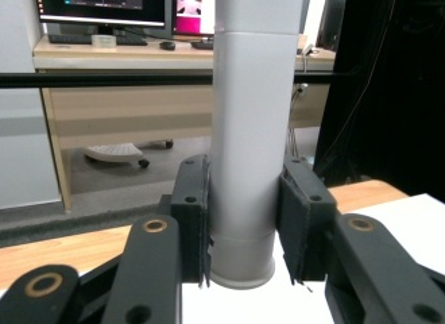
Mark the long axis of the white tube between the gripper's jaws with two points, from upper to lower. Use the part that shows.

<260, 0> and <235, 288>

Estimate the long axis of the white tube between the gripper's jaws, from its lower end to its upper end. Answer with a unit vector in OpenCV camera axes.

x=0.06, y=-0.96, z=-0.26

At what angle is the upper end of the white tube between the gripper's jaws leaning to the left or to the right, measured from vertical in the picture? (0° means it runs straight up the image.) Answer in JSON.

{"direction": "right", "degrees": 5}

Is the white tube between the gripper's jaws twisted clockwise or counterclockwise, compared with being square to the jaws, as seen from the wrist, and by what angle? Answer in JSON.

{"direction": "CW", "degrees": 3}

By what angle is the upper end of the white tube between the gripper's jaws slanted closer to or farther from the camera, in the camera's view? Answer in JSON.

{"direction": "closer", "degrees": 15}

